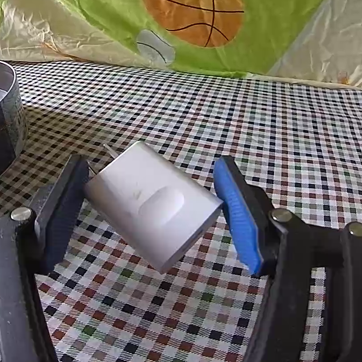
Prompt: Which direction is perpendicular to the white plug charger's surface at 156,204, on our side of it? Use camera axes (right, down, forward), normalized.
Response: (-0.05, -0.41, -0.91)

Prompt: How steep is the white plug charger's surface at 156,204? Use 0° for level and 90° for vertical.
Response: 21 degrees.

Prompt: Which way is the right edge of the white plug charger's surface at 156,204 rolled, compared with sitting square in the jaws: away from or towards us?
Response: Towards us.

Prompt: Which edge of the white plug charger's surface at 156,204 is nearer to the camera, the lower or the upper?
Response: The lower edge.

